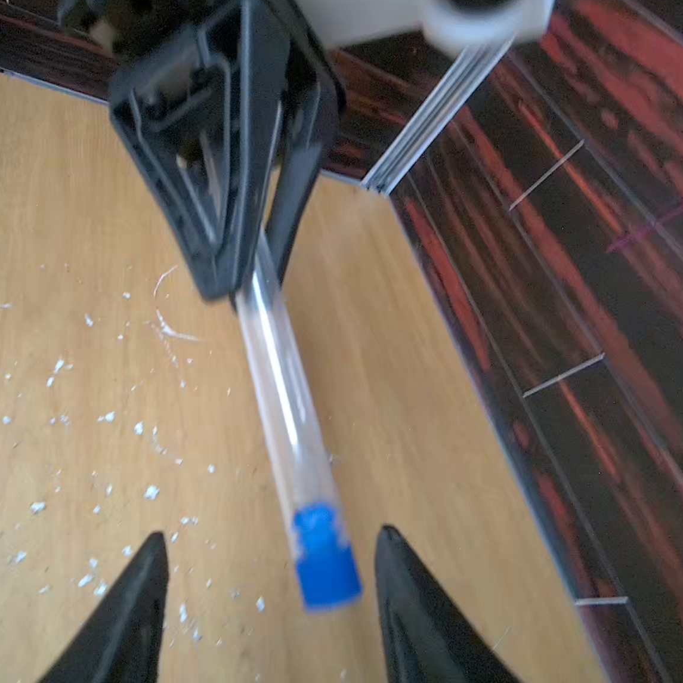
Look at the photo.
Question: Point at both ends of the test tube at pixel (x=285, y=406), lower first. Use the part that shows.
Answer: (x=335, y=606) and (x=244, y=238)

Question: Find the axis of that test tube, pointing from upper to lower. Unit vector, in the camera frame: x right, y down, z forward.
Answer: [0.30, 0.91, -0.30]

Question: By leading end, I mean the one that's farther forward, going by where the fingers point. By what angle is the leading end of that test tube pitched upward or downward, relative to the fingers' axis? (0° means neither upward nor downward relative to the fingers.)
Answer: upward by 40°

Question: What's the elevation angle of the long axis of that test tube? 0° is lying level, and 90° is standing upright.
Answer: 5°

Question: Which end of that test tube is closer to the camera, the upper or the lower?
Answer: the lower end

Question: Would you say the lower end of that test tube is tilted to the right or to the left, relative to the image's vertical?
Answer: to the right

